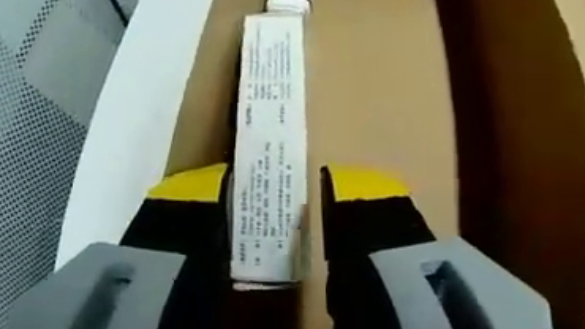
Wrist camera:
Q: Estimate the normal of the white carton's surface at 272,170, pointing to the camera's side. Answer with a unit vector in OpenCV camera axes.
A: (0.05, -0.25, -0.97)
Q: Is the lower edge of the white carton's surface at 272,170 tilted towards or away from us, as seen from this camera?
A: towards us
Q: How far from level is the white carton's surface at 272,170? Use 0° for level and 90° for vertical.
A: 8°
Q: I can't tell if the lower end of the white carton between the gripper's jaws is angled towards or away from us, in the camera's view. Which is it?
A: towards us
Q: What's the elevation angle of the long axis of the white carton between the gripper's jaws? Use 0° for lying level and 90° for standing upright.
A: 1°
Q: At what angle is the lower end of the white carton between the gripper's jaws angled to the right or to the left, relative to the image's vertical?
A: to the left by 2°
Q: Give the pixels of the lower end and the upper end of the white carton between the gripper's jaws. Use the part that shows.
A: 265,283 and 275,14
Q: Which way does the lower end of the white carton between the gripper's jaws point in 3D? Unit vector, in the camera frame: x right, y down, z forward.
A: (0.00, 0.97, -0.25)
